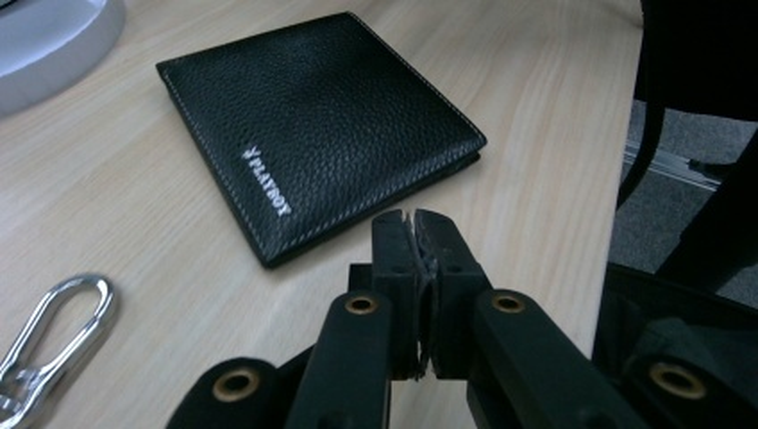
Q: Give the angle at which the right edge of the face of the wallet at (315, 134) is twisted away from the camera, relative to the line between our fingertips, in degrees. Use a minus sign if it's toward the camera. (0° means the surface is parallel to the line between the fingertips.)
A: 3
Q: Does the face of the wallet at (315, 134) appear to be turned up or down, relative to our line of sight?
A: Up.
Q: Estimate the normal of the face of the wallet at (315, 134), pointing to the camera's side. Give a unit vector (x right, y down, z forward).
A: [0.06, -0.54, -0.84]
